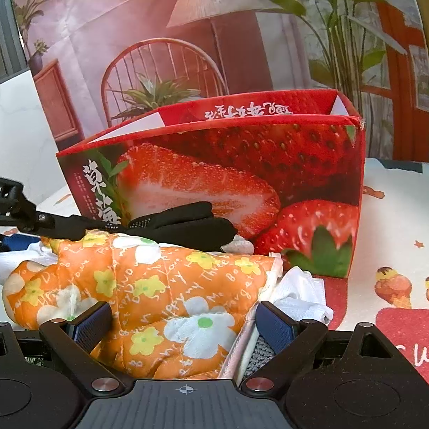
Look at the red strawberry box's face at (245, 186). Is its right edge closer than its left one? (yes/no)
Yes
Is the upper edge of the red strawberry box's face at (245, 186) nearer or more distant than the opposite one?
Nearer
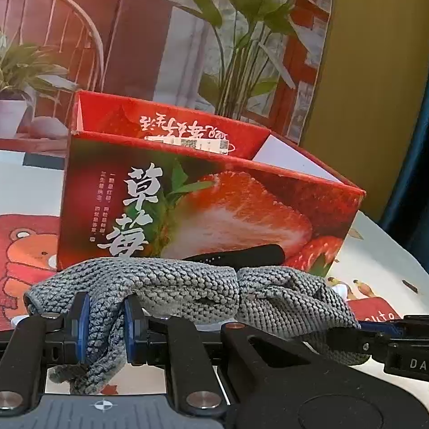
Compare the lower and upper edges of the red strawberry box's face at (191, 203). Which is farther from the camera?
Lower
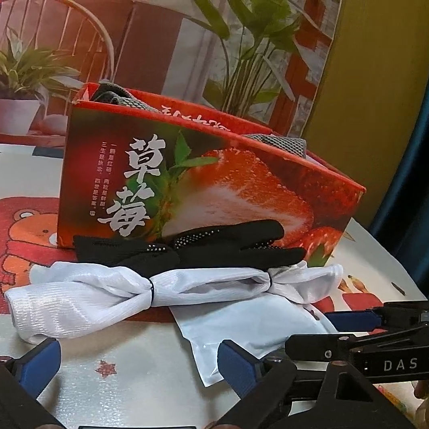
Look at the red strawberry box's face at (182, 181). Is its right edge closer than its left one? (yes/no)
No
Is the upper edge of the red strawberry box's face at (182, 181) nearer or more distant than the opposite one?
Nearer
